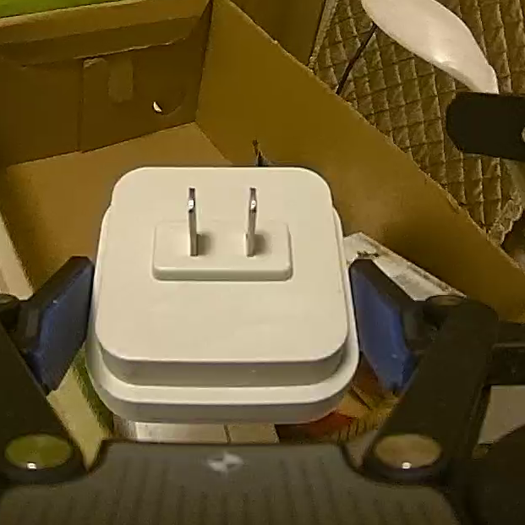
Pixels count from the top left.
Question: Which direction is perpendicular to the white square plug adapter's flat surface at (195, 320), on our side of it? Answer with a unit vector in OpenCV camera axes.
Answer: (0.04, -0.56, -0.83)

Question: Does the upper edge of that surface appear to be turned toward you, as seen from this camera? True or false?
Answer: False

